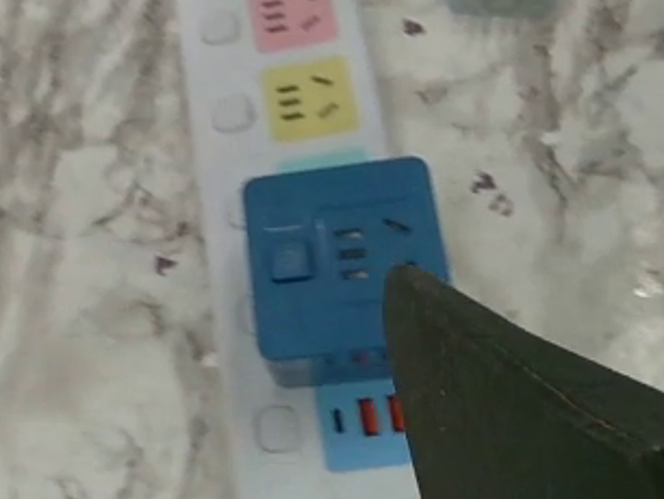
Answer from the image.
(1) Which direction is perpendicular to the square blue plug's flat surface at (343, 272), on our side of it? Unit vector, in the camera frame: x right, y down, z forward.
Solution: (-0.01, -0.28, -0.96)
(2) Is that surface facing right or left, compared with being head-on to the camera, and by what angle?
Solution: 0°
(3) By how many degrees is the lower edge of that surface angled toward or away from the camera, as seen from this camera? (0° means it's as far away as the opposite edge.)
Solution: 15° toward
